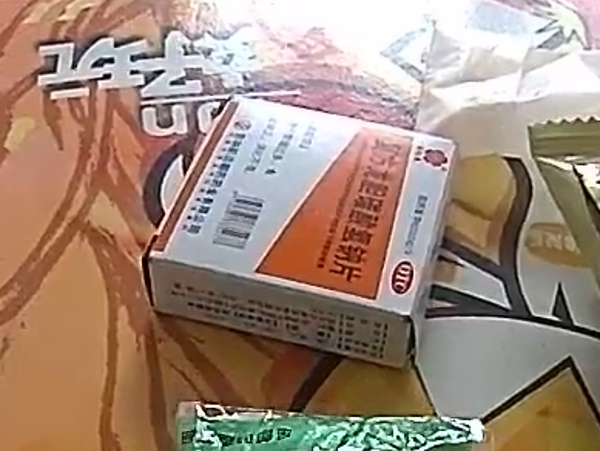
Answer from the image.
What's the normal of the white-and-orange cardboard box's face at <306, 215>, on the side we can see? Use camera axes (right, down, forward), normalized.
x=0.03, y=-0.68, z=-0.73
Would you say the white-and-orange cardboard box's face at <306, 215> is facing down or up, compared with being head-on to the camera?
up
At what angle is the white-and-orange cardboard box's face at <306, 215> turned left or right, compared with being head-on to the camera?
right by 3°
